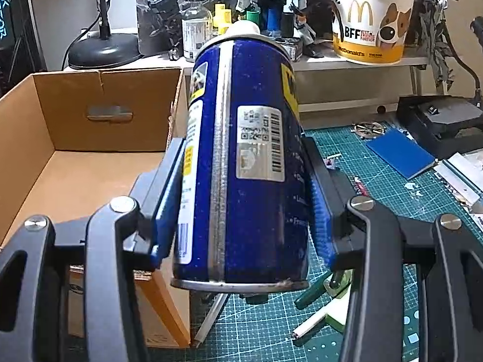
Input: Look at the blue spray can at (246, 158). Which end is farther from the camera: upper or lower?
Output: the upper end
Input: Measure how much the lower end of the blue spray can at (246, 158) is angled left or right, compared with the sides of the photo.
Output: left by 1 degree
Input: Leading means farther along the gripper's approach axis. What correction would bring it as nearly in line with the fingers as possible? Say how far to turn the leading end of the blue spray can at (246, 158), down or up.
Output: turn it down by 35 degrees
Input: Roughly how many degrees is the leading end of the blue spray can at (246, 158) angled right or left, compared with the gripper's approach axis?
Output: right by 2 degrees
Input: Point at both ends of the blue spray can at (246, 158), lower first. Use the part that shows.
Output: (243, 294) and (249, 21)
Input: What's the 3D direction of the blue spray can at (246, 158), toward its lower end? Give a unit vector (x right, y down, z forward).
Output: (-0.03, 0.95, -0.32)
